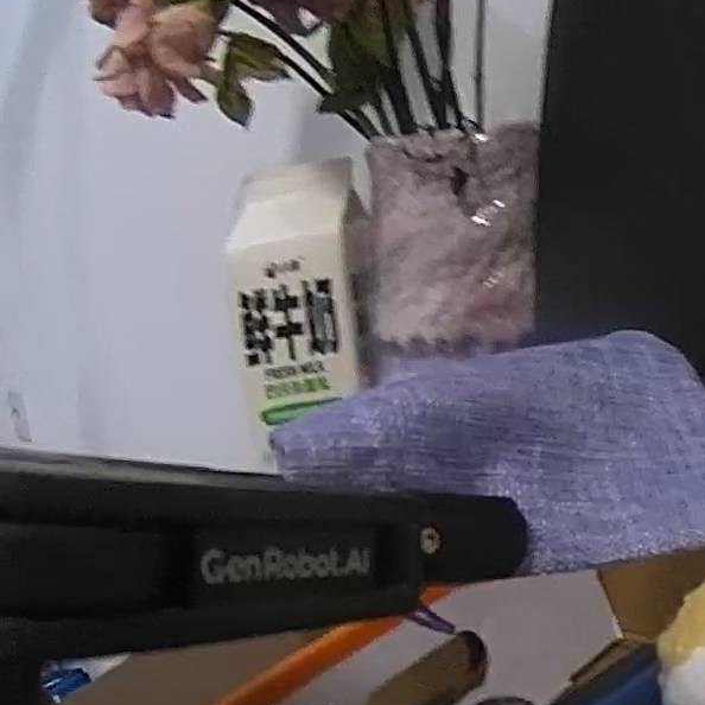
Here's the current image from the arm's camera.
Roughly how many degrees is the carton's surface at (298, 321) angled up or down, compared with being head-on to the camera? 8° down
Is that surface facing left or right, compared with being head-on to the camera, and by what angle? 18° left
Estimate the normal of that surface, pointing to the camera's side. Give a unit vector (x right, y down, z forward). [-0.24, 0.16, -0.96]
